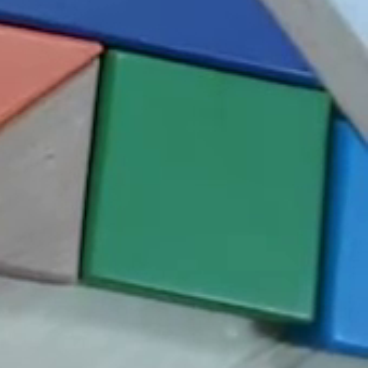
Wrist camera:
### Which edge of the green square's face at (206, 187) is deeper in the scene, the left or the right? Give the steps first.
Normal (right, down, forward): x=0.51, y=-0.14, z=-0.85
Result: Right

